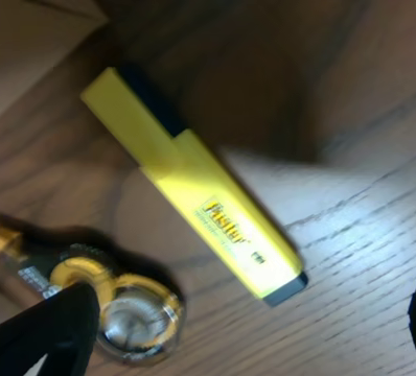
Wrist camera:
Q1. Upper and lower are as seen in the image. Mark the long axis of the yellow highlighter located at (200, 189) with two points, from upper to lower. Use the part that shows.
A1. (100, 74) and (294, 296)

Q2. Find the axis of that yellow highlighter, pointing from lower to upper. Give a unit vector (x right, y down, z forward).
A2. (-0.65, -0.75, -0.15)

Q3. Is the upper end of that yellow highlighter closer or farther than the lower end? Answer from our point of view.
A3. closer

